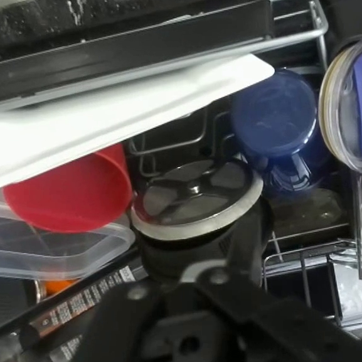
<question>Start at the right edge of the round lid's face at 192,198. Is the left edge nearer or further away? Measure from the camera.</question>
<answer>further away</answer>
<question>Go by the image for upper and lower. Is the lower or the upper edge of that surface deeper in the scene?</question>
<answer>the upper edge</answer>
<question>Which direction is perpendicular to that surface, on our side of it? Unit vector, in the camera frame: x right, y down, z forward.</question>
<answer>x=-0.31, y=-0.77, z=-0.56</answer>
